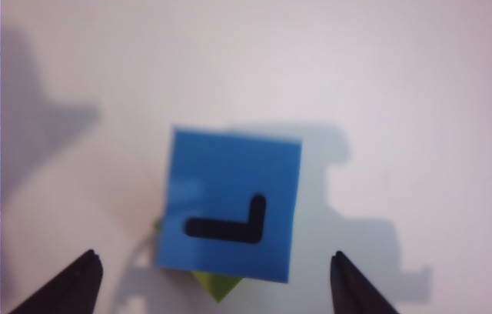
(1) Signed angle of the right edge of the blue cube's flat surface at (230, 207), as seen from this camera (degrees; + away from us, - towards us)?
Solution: -6
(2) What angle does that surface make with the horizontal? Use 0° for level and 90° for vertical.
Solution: 3°
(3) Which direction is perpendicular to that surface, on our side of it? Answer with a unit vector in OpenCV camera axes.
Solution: (-0.07, -0.08, -0.99)
